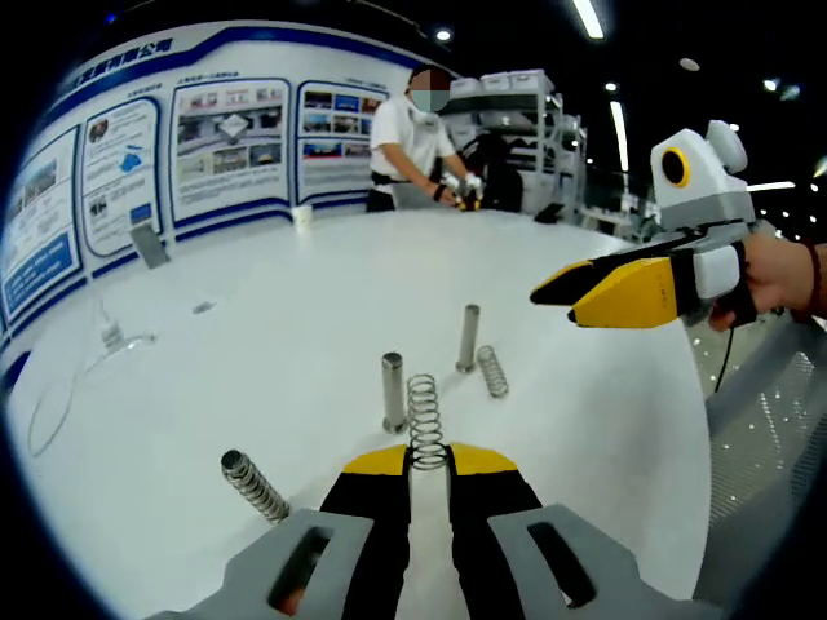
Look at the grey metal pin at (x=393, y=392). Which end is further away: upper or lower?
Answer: the lower end
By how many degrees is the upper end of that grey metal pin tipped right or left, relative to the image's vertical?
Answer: 3 degrees left
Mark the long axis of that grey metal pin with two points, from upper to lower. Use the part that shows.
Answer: (x=391, y=352) and (x=395, y=432)
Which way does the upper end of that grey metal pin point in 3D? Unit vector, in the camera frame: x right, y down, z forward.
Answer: [0.01, -0.89, -0.45]
